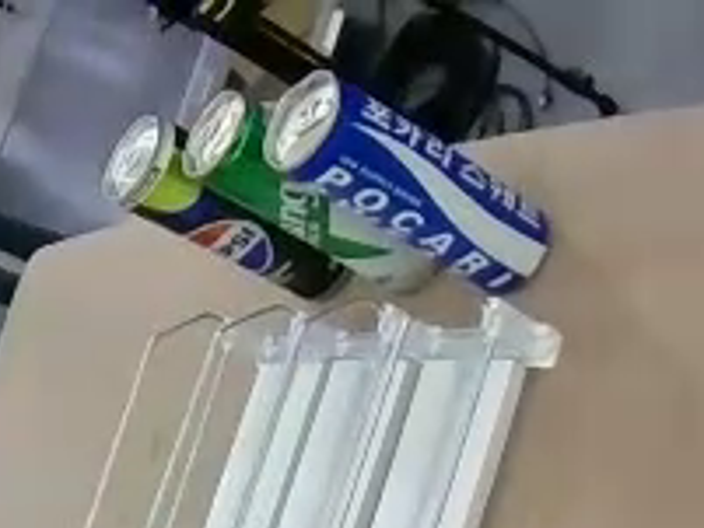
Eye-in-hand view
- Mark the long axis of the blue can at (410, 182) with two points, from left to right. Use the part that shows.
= (278, 103) and (539, 267)
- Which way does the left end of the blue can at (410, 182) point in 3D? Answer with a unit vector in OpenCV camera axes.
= [-0.76, -0.43, -0.48]
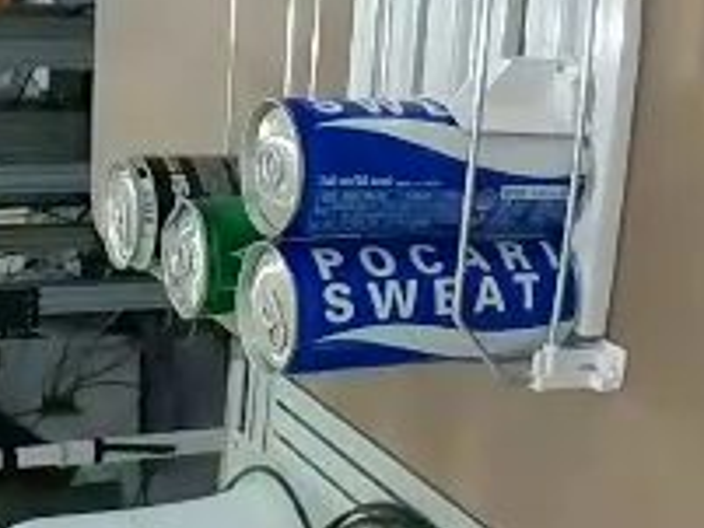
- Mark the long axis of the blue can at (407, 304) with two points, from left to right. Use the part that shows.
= (238, 306) and (576, 303)
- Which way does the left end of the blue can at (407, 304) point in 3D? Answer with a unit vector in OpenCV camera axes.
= [-0.86, 0.00, -0.51]
